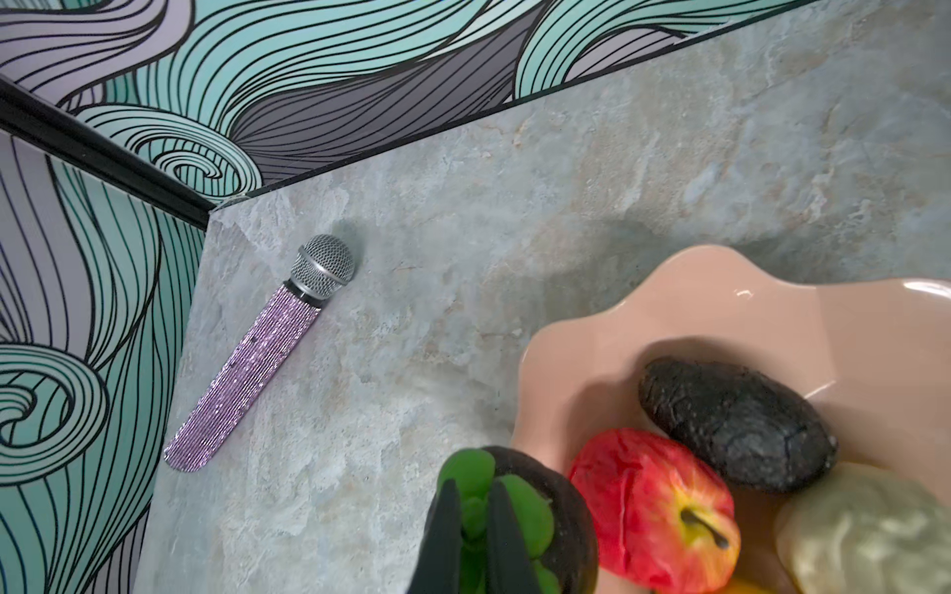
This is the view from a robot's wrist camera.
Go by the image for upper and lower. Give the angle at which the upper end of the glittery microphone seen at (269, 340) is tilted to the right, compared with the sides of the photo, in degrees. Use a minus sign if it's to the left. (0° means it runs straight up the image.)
35
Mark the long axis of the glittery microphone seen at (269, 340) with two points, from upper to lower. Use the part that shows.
(340, 240) and (179, 470)
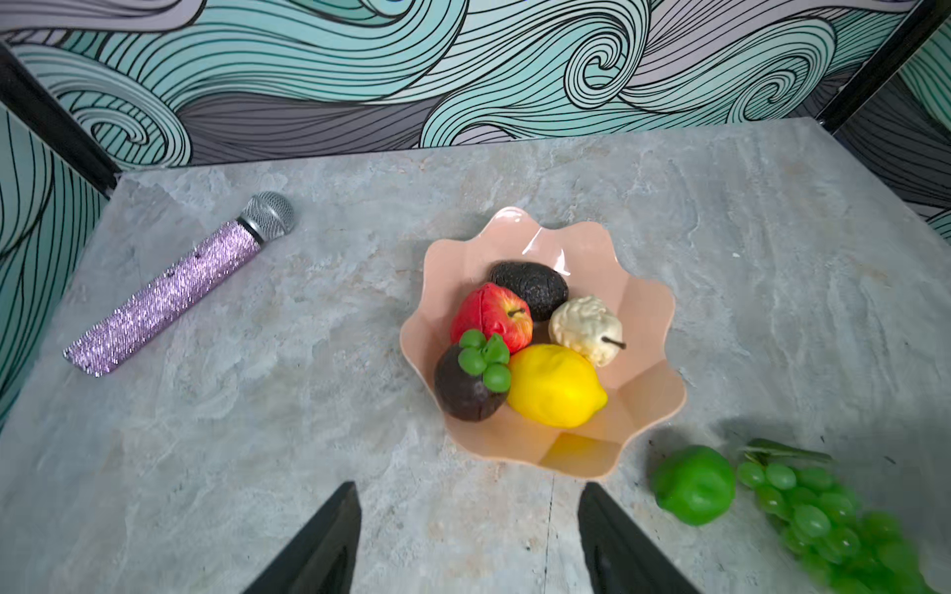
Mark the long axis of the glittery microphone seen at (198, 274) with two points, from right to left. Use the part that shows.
(289, 202) and (80, 368)
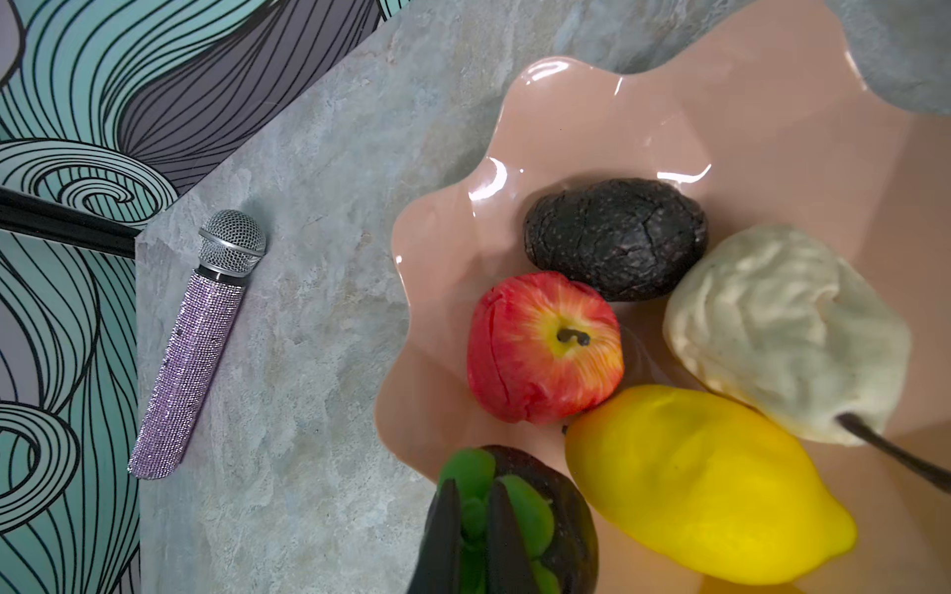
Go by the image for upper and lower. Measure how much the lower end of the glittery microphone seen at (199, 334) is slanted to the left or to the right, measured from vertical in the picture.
20° left
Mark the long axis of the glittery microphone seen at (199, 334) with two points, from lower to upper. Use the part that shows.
(147, 478) and (243, 213)
